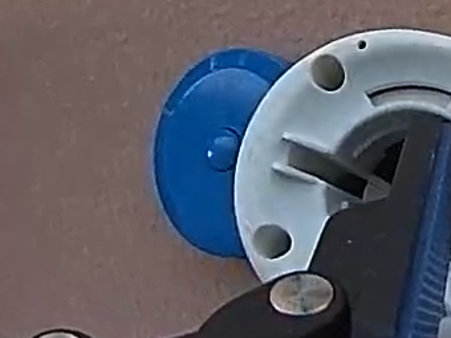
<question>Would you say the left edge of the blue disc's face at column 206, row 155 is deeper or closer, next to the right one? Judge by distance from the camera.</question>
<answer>Deeper.</answer>
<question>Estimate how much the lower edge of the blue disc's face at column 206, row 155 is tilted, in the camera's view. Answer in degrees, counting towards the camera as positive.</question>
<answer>8</answer>
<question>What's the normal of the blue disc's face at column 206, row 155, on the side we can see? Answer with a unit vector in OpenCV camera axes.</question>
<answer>(-0.63, -0.09, -0.77)</answer>
